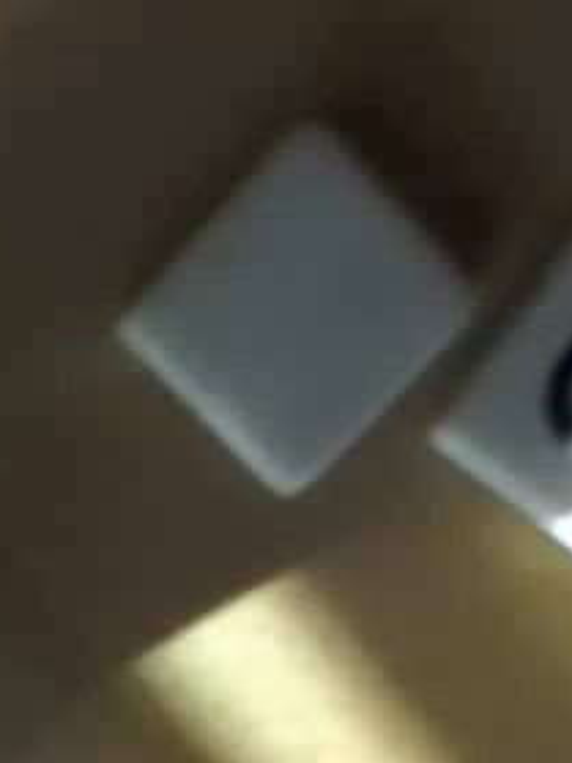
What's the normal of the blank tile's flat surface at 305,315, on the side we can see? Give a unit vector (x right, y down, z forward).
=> [0.22, 0.11, -0.97]
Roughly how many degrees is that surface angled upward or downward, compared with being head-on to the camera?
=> 5° downward
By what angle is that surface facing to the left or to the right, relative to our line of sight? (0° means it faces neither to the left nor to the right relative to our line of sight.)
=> 13° to the right
